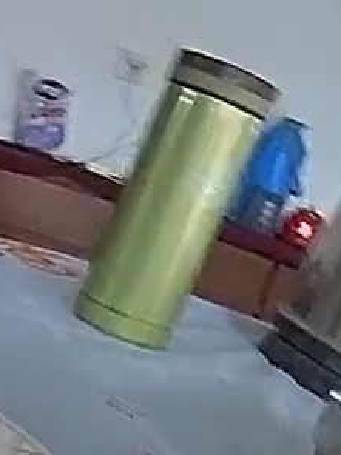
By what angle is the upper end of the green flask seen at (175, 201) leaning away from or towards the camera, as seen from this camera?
0°
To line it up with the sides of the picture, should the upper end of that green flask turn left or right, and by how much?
Turn it left by 23°
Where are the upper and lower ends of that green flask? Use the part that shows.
(232, 64) and (117, 340)
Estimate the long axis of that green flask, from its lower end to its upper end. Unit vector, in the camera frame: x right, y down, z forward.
(0.38, -0.92, -0.04)
